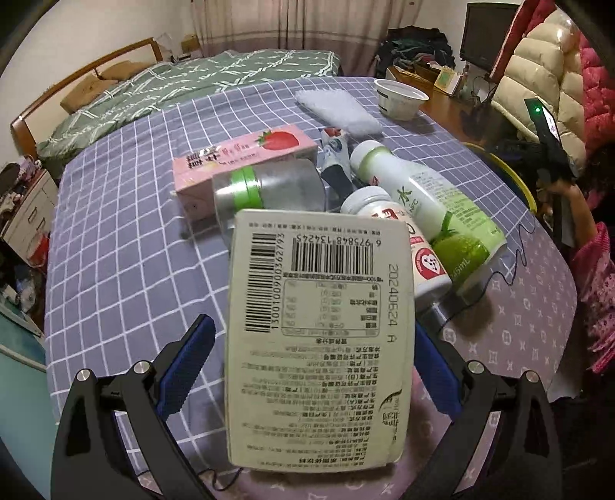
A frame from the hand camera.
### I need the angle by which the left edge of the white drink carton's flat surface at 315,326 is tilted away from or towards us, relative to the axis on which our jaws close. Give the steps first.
Normal (right, down, forward): x=0.06, y=-0.15, z=-0.99
Line between the fingertips: x=1.00, y=0.01, z=0.02
Result: 2 degrees towards

